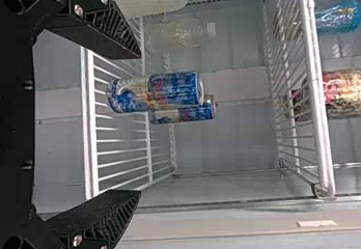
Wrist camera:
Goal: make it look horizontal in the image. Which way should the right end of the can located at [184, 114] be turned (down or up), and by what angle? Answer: turn it down by 8°
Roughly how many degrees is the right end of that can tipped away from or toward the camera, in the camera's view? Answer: toward the camera by 15°
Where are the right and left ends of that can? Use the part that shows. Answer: [216, 110] and [150, 119]
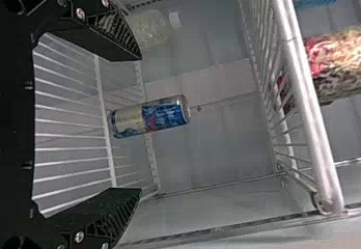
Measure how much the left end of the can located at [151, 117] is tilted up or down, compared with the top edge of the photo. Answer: down by 14°
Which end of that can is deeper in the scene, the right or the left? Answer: the left end
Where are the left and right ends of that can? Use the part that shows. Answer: [110, 127] and [189, 108]
